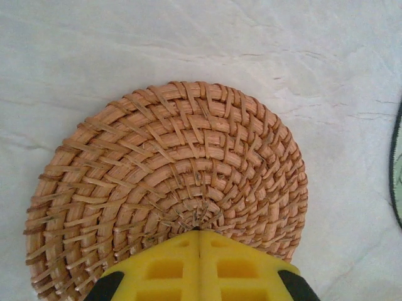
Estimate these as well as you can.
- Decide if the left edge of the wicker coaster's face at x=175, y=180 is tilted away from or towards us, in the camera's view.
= towards
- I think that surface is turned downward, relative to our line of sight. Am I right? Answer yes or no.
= yes
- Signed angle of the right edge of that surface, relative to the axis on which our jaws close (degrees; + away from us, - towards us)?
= 18
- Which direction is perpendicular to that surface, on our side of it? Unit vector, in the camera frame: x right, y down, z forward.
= [0.33, 0.21, -0.92]
